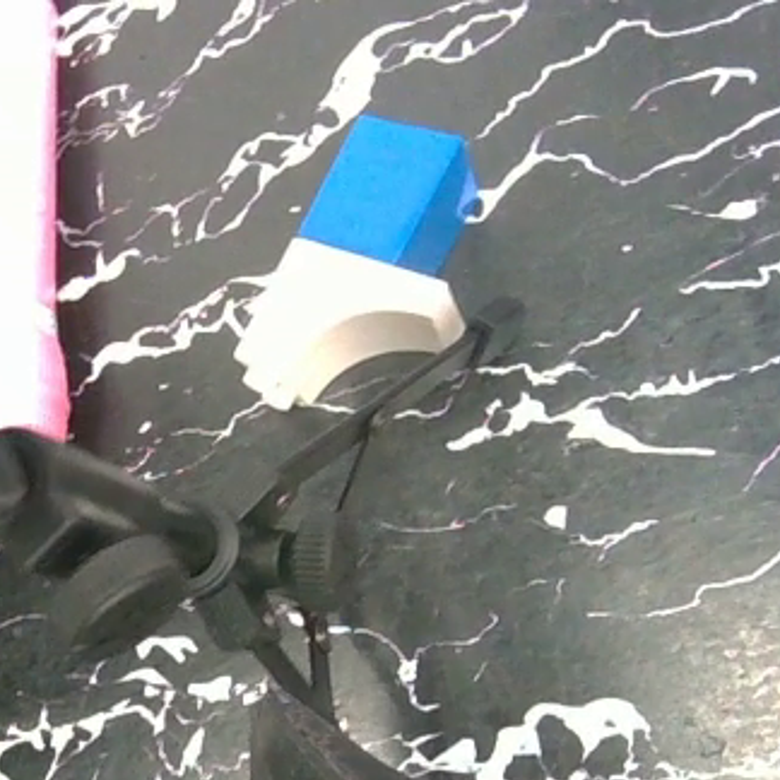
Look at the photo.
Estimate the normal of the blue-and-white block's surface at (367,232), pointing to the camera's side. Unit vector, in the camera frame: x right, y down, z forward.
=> [-0.23, -0.31, -0.92]
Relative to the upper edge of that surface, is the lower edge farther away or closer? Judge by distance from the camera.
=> Closer.
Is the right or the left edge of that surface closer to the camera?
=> The right edge.
